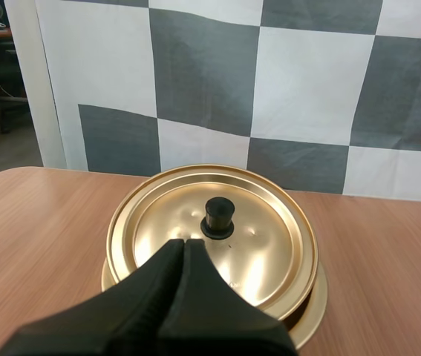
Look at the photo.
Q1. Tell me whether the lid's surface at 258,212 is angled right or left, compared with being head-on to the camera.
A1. Right

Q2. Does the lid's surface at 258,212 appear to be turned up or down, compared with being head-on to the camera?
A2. Up

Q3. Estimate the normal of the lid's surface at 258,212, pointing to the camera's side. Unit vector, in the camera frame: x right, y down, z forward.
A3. x=0.07, y=-0.79, z=-0.61

